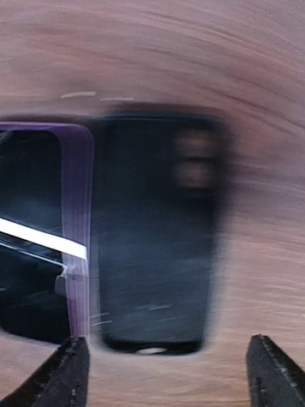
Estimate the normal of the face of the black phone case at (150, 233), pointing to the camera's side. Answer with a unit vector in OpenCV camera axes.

x=-0.01, y=0.20, z=-0.98

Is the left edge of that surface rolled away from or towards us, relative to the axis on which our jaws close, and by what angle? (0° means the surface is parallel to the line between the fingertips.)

Towards by 2 degrees

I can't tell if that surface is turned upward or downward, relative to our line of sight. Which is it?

Down

